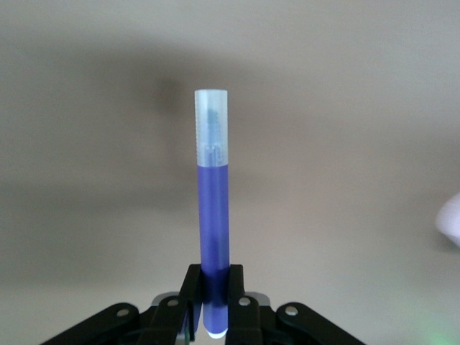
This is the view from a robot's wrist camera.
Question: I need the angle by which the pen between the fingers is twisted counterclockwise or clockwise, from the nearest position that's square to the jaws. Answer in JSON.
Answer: {"direction": "none", "degrees": 0}

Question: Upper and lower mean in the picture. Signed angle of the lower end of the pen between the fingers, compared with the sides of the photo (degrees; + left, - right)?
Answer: -2

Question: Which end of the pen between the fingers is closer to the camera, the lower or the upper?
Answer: Upper

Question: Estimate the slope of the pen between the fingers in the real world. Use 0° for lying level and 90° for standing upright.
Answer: 20°

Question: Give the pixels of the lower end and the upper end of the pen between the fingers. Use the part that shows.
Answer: <217, 338> and <210, 90>

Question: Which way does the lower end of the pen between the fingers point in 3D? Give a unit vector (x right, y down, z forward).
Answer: [0.02, 0.98, 0.18]

